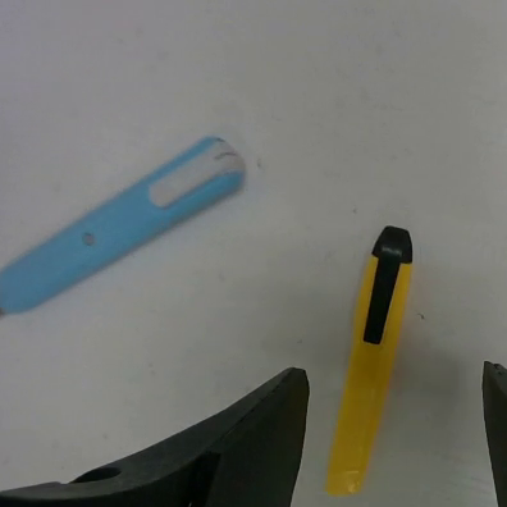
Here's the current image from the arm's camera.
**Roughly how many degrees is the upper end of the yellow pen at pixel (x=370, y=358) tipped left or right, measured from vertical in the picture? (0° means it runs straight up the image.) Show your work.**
Ends: upper (x=396, y=227); lower (x=343, y=496)
Result: 11 degrees right

